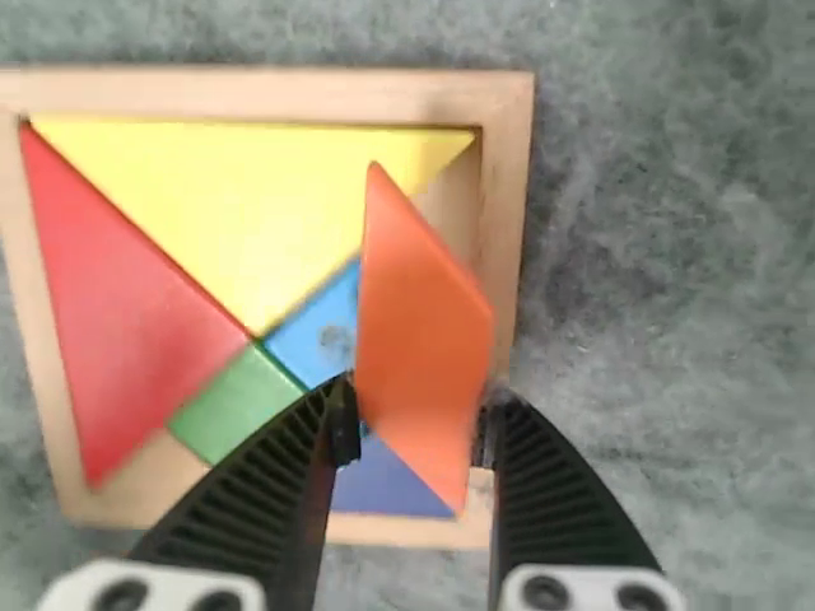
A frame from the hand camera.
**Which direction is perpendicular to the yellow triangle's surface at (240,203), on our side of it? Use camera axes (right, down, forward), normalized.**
x=-0.13, y=0.34, z=-0.93

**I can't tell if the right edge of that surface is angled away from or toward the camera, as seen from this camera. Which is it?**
toward the camera

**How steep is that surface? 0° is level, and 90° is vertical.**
2°

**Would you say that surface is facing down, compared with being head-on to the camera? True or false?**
true

